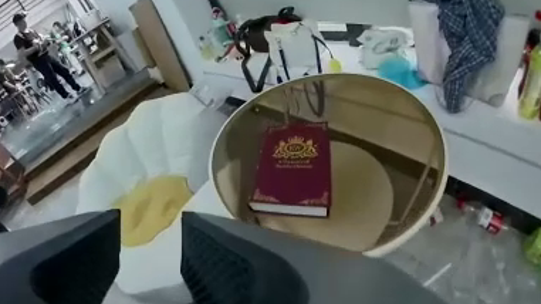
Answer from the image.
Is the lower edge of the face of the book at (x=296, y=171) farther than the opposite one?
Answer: No.
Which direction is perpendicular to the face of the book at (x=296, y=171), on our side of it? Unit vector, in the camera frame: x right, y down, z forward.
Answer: (-0.18, -0.64, -0.75)
